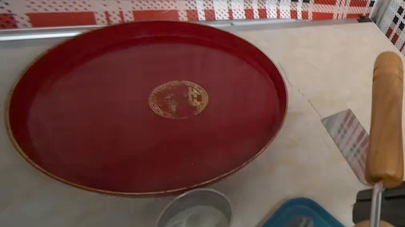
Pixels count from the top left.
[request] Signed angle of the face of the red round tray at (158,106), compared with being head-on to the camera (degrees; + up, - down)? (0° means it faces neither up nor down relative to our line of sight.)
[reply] 39
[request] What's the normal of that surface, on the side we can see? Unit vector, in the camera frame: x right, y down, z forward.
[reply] x=0.01, y=-0.62, z=-0.79
